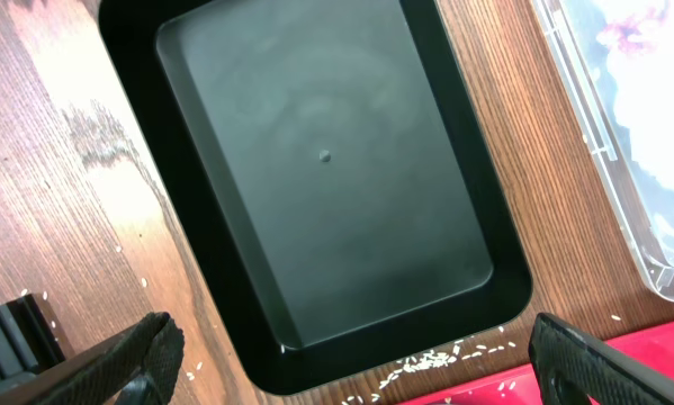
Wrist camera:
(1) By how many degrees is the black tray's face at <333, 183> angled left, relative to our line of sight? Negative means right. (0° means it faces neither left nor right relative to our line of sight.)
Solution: 6
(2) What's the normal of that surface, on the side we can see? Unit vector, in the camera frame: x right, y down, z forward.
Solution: [-0.10, 0.10, -0.99]
